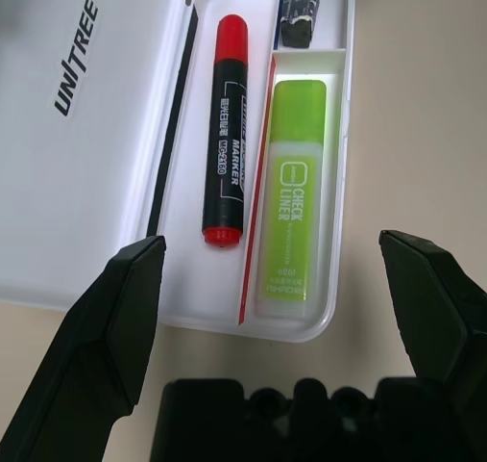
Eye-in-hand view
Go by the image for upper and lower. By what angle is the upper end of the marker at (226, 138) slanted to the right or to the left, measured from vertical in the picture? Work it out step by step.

Ends: upper (232, 14); lower (221, 246)
Result: Right by 3°

